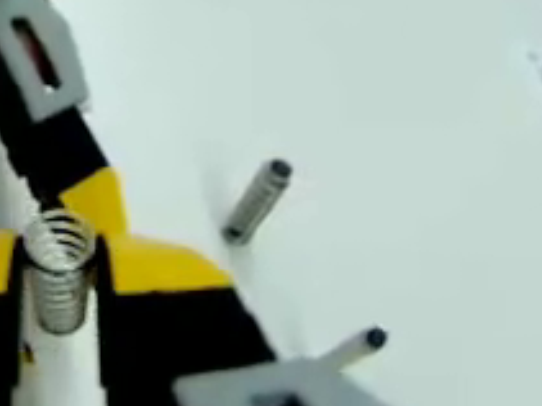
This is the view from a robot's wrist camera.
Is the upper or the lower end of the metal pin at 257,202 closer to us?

the upper end

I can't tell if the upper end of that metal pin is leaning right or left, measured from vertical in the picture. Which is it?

right

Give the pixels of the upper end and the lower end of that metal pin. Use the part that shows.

283,161 and 229,242

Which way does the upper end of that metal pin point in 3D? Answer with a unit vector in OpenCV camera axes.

(0.35, -0.52, -0.78)

